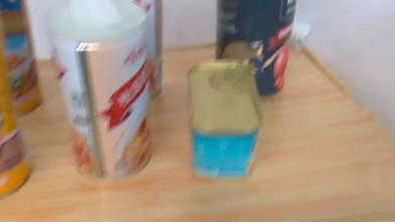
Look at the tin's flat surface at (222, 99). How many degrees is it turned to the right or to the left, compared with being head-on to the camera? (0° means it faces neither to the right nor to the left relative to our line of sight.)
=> right by 4 degrees
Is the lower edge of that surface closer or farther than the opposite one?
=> closer
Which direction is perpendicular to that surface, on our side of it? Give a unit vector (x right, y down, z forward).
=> (0.00, -0.83, -0.56)
